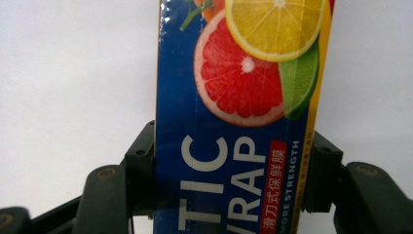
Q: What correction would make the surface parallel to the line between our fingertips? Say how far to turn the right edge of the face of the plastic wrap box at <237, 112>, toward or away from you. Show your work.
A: Normal (right, down, forward): x=-0.09, y=0.19, z=-0.98
Line between the fingertips: x=1.00, y=0.01, z=0.01
Result: turn it 6 degrees away from me
